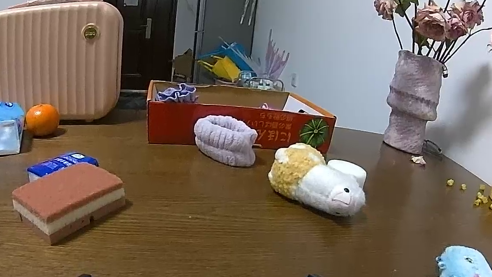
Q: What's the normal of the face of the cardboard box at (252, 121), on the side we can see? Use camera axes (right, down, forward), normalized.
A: [0.24, 0.37, -0.90]
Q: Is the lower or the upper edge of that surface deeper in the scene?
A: Lower
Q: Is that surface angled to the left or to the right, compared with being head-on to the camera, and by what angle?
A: 16 deg right
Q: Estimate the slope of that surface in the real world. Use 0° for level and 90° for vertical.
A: 88 deg
